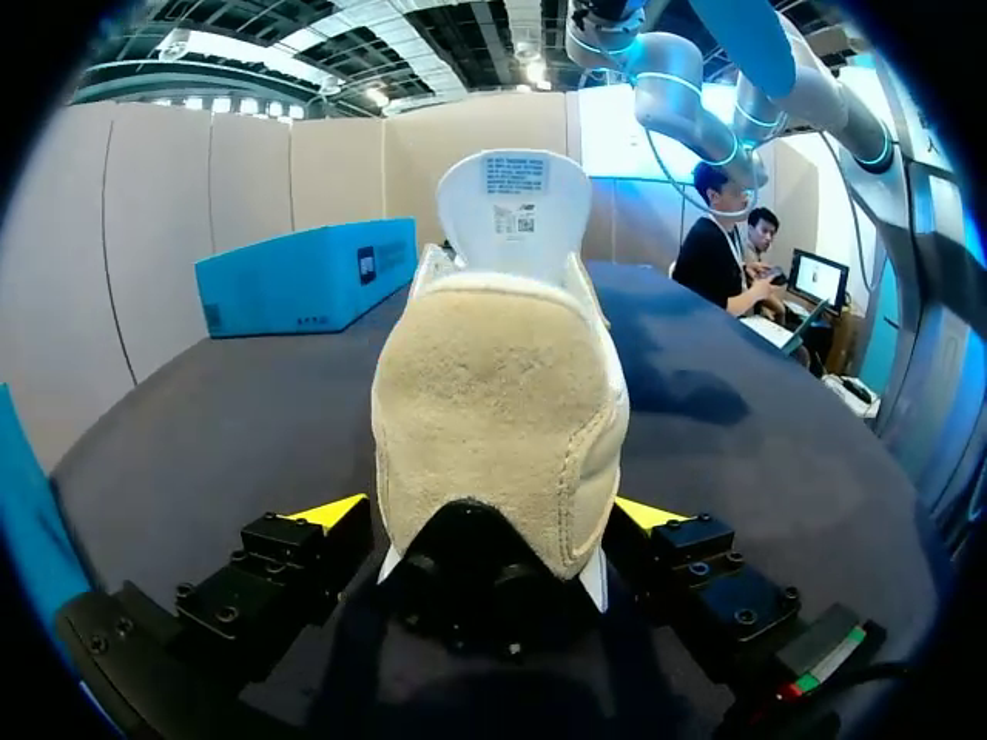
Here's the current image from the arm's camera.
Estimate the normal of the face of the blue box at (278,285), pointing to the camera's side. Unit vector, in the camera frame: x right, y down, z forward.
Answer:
(-0.06, 0.48, -0.88)
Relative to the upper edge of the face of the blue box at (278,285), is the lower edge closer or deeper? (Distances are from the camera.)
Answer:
Deeper.
